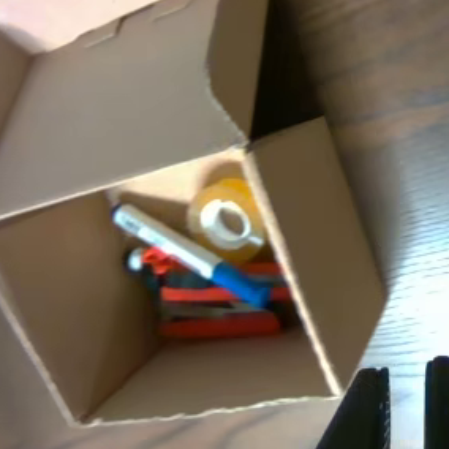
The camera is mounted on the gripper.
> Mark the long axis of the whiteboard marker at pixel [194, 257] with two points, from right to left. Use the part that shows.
[268, 301] and [114, 209]
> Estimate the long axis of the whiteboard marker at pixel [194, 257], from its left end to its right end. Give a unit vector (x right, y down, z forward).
[0.72, 0.42, -0.55]
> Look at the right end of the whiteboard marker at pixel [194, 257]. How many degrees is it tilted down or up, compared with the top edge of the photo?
31° down
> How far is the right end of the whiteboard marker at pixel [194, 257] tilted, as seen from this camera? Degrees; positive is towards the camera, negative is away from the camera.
35
